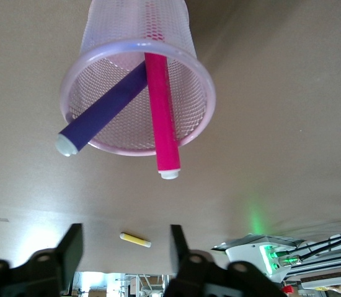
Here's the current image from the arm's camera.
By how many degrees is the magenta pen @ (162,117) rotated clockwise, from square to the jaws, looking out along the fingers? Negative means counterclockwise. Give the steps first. Ends: upper (153,52); lower (170,179)
Axis, lower to upper (right, down, forward): x=-0.13, y=-0.99, z=0.01
Fingers: x=-0.12, y=-0.11, z=0.99
Result: -7
